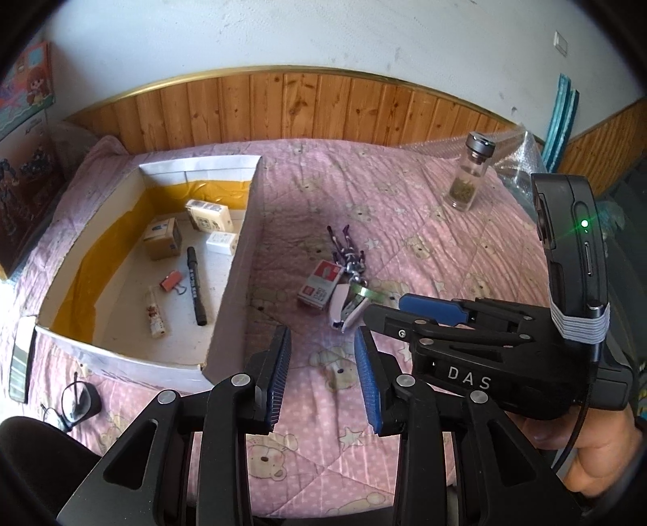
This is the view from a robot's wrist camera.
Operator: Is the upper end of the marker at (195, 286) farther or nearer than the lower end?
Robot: farther
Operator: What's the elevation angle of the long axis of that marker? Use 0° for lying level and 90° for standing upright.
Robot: 1°
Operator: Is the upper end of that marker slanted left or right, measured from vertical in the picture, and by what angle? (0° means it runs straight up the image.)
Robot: left by 8°
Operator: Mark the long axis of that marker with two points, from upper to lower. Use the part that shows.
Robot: (190, 246) and (202, 325)
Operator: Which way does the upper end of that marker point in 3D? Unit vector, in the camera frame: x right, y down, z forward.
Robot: x=-0.42, y=-0.72, z=0.56
